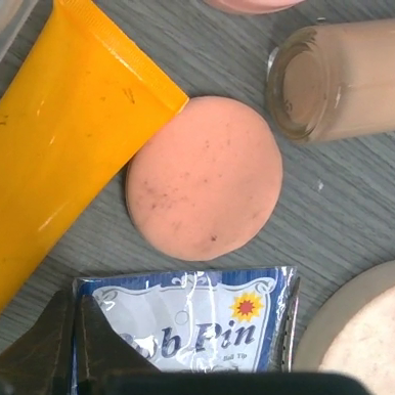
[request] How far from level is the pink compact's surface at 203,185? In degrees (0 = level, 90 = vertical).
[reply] 0 degrees
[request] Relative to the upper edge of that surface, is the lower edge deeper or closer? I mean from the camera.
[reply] deeper
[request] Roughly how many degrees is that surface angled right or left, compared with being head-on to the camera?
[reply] 27 degrees right
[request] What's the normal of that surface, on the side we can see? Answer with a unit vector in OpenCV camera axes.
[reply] (0.43, 0.22, -0.87)
